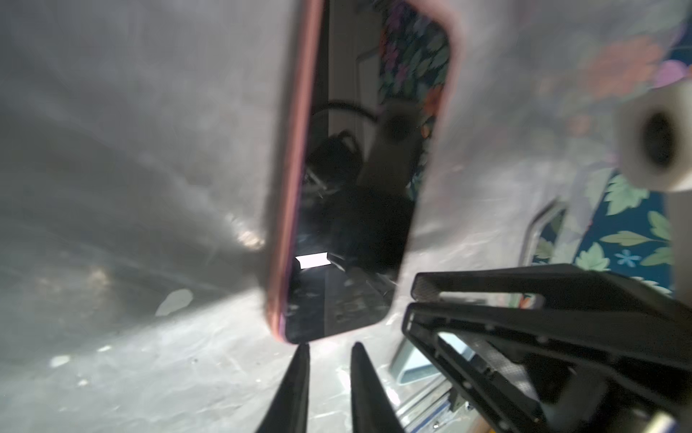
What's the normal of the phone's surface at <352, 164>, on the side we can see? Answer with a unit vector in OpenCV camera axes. x=0.53, y=0.31, z=-0.79
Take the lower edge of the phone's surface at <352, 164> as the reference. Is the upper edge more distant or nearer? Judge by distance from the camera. Nearer
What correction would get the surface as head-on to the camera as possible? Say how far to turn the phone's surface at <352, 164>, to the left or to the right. Turn it 34° left
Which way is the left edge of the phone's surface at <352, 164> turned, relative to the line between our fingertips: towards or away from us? Towards
